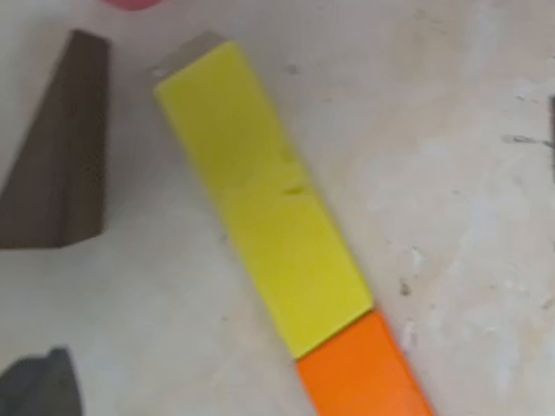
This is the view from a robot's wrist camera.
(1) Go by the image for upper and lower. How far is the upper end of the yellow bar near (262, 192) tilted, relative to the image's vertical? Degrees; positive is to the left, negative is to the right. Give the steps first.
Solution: Ends: upper (193, 59); lower (335, 335)
Result: 27
